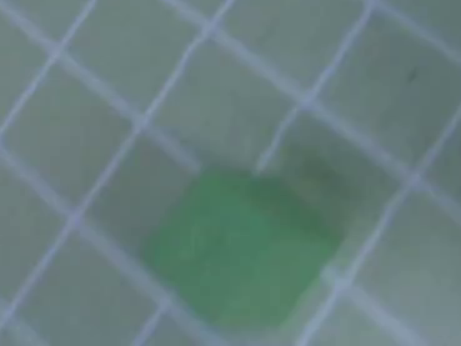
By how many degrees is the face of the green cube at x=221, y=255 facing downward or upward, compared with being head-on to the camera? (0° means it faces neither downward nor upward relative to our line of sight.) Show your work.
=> Normal (right, down, forward): (-0.64, -0.08, -0.77)
Result: Up by 2 deg
